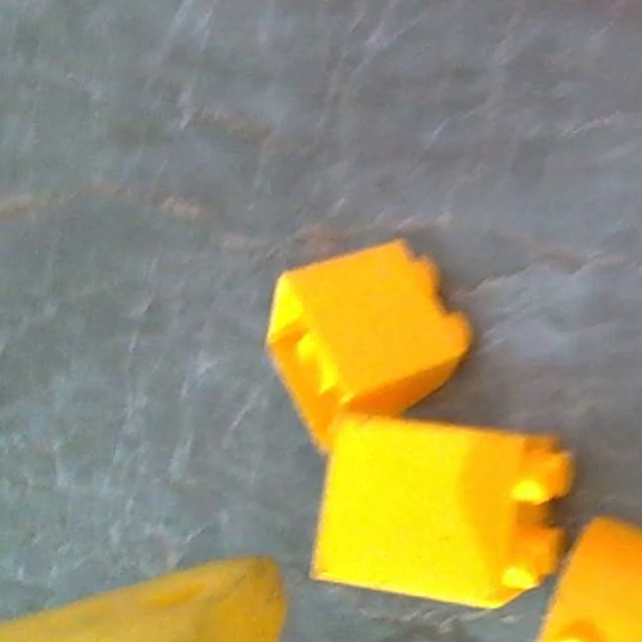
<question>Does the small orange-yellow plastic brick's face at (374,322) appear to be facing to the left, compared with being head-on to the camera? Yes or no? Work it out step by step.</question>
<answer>Normal (right, down, forward): x=0.15, y=-0.49, z=-0.86
Result: No.</answer>
